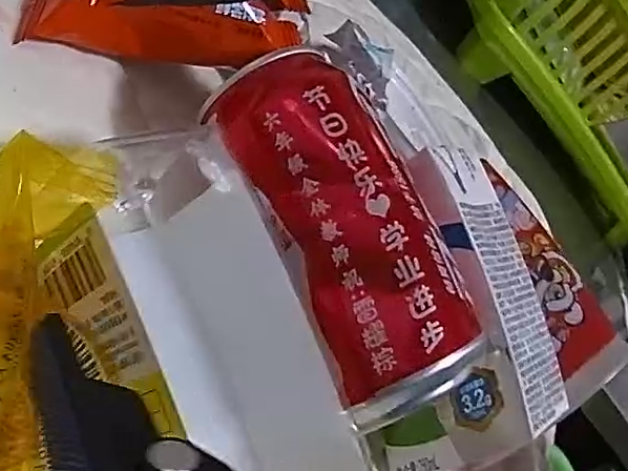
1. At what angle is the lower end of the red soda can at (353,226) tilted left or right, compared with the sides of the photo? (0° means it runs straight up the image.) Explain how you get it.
Ends: lower (425,404); upper (260,56)
Result: Right by 25 degrees.
